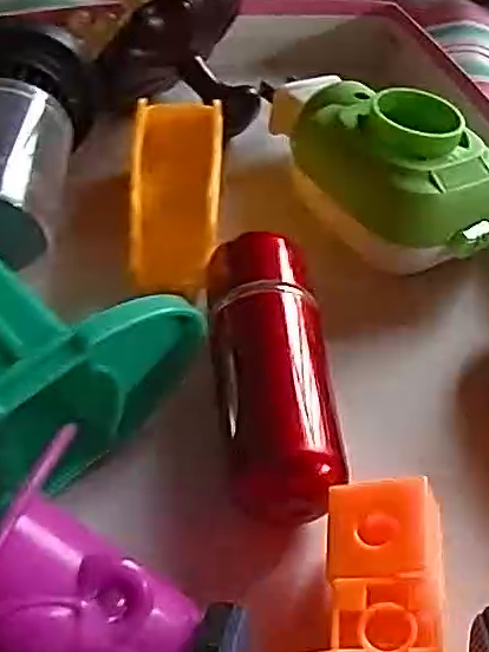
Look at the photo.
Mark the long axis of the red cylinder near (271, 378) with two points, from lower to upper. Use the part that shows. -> (292, 524) and (252, 231)
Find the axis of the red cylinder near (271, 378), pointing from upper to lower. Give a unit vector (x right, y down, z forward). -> x=0.09, y=0.79, z=-0.60
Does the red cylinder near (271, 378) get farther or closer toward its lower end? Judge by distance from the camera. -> closer
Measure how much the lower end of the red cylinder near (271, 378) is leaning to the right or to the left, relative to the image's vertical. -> to the right by 8°
